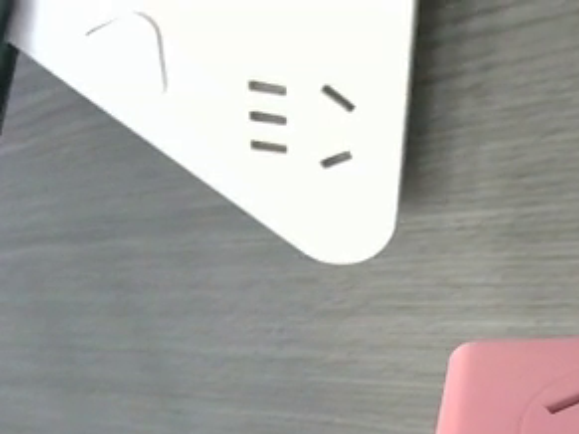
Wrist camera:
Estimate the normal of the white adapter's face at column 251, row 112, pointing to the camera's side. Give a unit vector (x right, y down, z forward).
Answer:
(-0.05, 0.42, -0.91)
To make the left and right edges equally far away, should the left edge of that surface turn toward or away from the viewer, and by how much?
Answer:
Turn it toward the viewer by 5 deg
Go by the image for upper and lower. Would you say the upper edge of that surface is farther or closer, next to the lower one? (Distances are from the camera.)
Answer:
Closer
